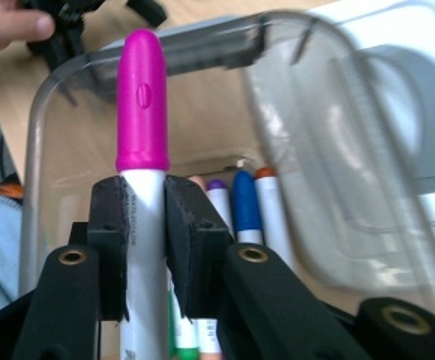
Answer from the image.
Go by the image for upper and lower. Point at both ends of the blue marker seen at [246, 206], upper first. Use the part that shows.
[241, 170] and [250, 244]
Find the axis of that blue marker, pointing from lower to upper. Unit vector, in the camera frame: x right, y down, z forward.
x=-0.09, y=-0.93, z=0.34
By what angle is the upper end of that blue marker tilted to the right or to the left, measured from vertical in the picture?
8 degrees to the left
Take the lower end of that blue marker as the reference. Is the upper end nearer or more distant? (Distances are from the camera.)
More distant
